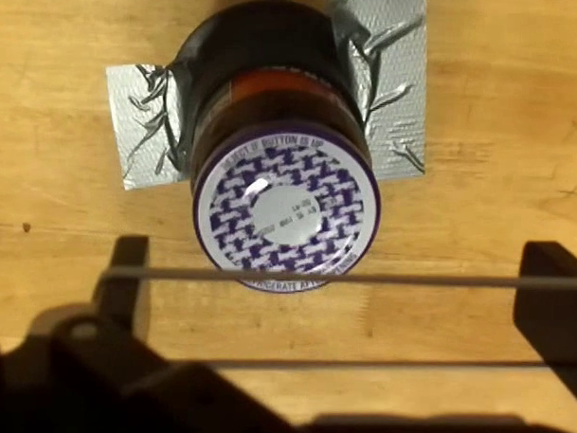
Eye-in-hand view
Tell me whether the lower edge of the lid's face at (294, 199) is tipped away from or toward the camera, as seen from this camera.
away
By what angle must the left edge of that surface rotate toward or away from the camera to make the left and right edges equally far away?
turn it away from the camera by 2°
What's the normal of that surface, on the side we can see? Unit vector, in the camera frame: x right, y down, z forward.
[0.03, 0.56, -0.83]
